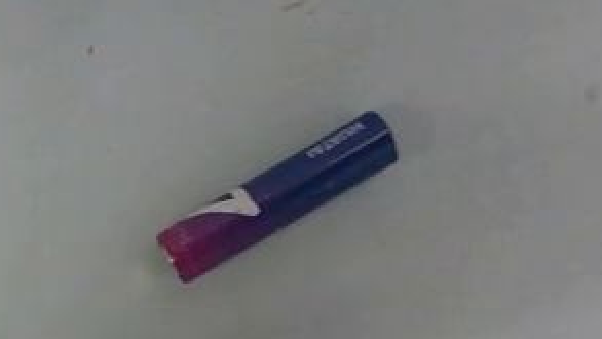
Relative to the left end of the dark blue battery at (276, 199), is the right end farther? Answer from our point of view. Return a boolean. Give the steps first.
Ends: right (391, 133); left (169, 260)
Axis, left to right (right, down, forward): [0.84, -0.46, 0.29]
Result: true
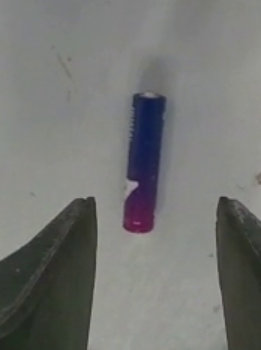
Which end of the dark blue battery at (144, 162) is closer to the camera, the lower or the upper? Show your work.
Ends: upper (150, 92); lower (137, 232)
Axis, lower to upper (right, down, forward): [0.08, -0.96, -0.27]
Result: upper
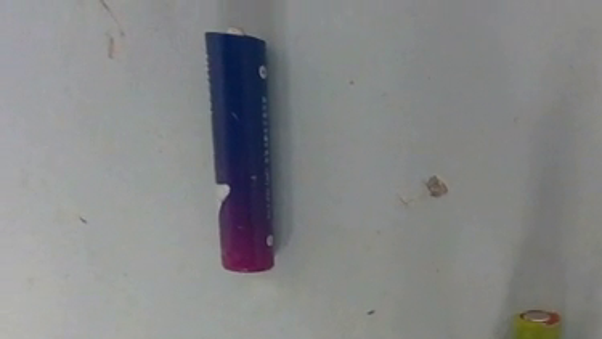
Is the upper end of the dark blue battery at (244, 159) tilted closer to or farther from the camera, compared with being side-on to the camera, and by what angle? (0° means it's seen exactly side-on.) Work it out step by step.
Ends: upper (236, 33); lower (251, 272)
Axis, lower to upper (right, down, forward): [0.02, -1.00, -0.08]
Result: 4 degrees closer
